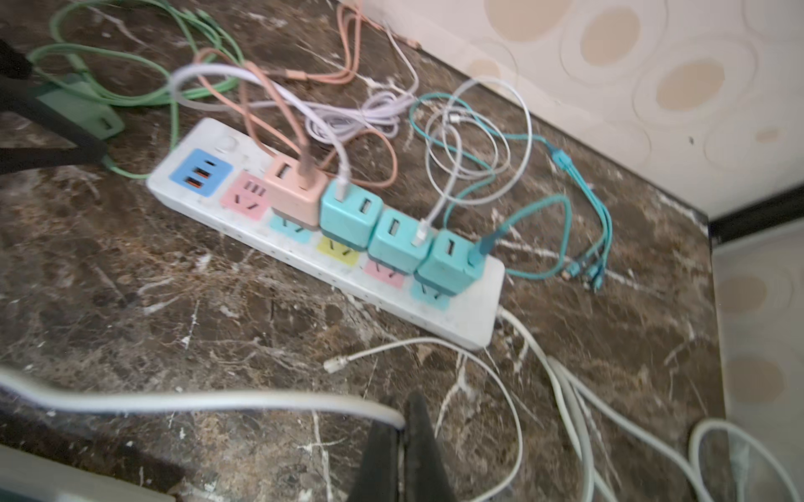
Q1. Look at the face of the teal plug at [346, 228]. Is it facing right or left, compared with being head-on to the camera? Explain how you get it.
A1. Normal (right, down, forward): x=-0.31, y=0.79, z=-0.53
Result: left

